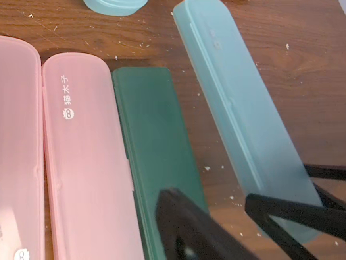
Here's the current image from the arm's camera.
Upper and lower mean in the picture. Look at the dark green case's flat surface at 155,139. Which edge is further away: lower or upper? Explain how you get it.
Normal (right, down, forward): x=0.69, y=-0.15, z=-0.70
Result: Upper.

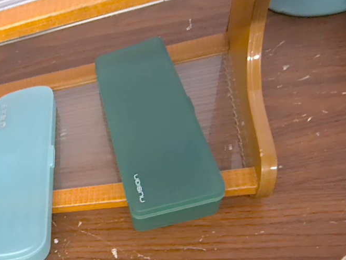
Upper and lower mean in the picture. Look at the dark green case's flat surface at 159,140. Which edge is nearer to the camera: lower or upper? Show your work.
Normal (right, down, forward): x=-0.03, y=-0.74, z=-0.67
Result: Lower.

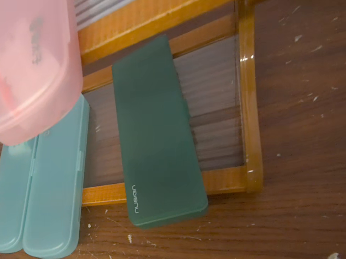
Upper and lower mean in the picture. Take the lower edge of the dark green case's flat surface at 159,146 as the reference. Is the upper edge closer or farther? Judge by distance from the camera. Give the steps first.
Normal (right, down, forward): x=-0.25, y=-0.55, z=-0.80
Result: Farther.

